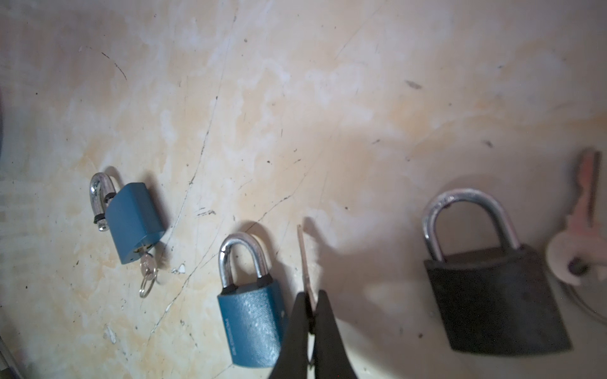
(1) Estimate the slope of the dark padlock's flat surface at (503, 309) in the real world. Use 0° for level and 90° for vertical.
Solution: 5°
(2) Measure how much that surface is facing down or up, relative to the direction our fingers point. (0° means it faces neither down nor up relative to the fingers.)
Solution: up by 30°
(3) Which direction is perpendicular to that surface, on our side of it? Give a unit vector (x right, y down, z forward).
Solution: [-0.39, -0.03, -0.92]
